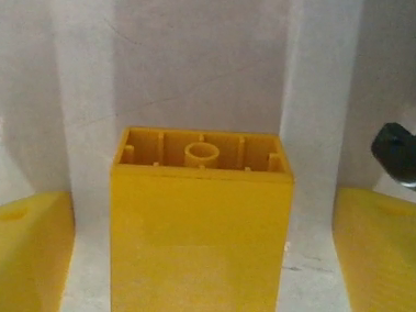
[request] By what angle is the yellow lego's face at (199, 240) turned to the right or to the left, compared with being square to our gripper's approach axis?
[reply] 0 degrees.
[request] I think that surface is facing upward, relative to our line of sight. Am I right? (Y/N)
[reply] N
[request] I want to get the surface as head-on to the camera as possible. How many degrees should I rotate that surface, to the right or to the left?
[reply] 0 degrees.
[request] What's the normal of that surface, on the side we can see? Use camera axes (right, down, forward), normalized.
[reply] [0.01, 0.52, -0.86]
